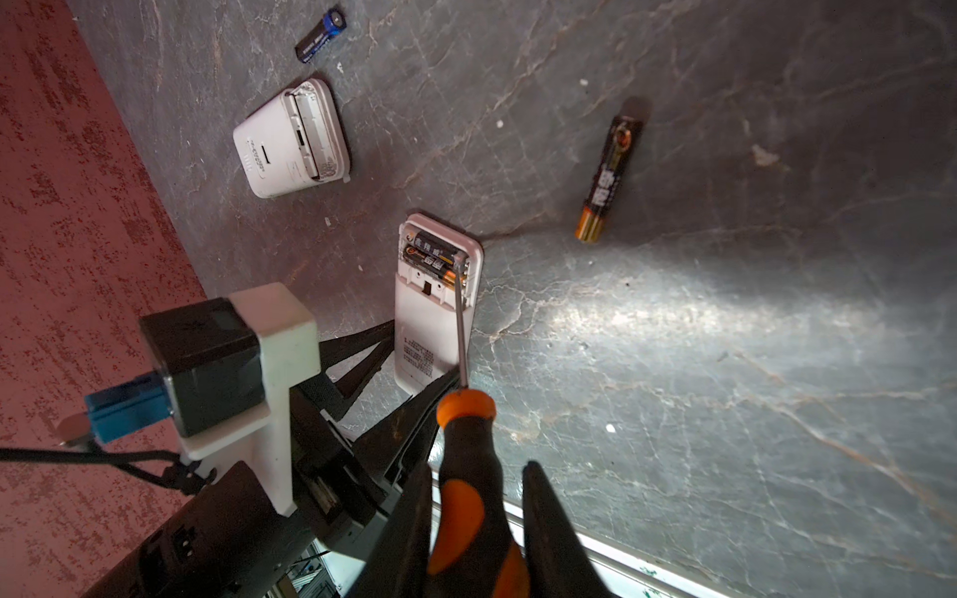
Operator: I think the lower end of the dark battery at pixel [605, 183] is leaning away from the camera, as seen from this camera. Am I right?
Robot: yes
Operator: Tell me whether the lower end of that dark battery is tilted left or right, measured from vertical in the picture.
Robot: left
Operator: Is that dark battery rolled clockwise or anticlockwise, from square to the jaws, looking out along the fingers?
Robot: clockwise
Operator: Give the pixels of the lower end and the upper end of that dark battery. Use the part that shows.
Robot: [583, 241] and [629, 117]
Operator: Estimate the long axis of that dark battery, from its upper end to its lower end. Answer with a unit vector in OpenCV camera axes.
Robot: [-0.18, 0.80, 0.57]
